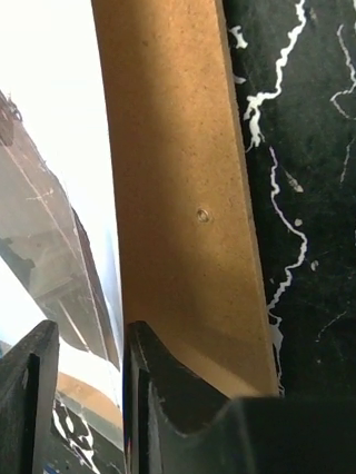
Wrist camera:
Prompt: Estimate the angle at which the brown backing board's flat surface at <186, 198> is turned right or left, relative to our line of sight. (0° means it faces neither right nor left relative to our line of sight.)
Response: 41° left.

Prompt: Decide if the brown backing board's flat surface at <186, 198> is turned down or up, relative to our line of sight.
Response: Down.

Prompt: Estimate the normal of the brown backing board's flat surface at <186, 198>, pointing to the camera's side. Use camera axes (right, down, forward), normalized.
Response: x=-0.61, y=0.44, z=-0.66

